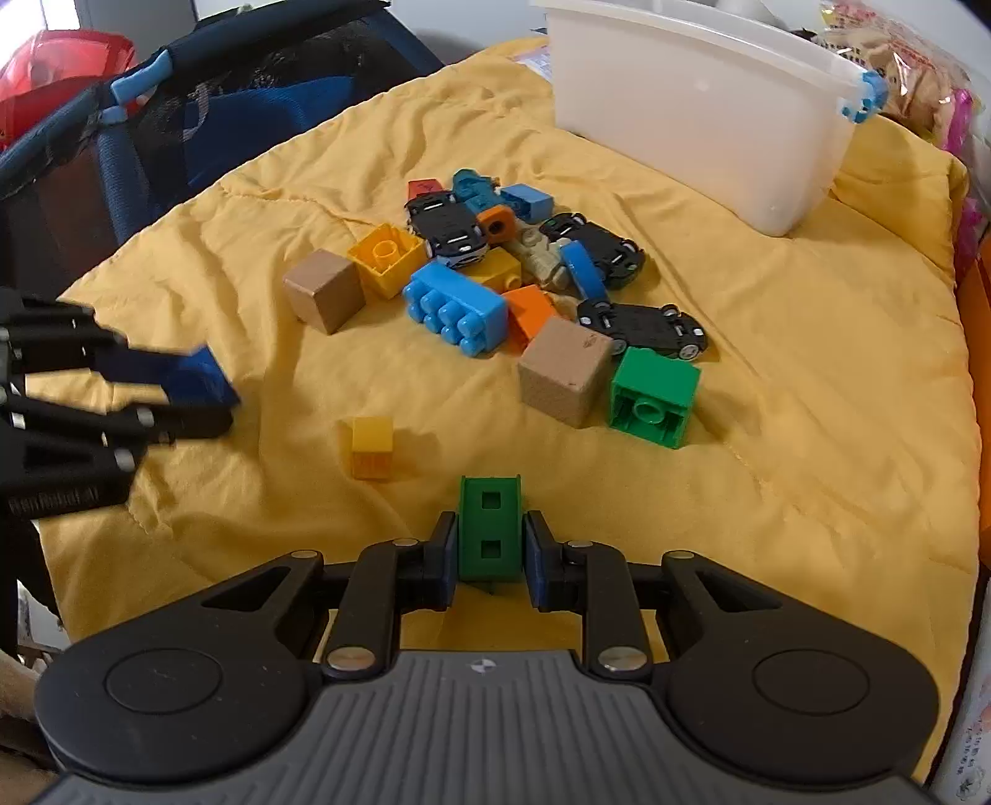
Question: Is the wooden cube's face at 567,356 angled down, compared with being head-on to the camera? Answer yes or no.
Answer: no

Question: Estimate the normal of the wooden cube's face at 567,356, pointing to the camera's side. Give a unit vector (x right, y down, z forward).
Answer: x=-0.12, y=-0.50, z=-0.86

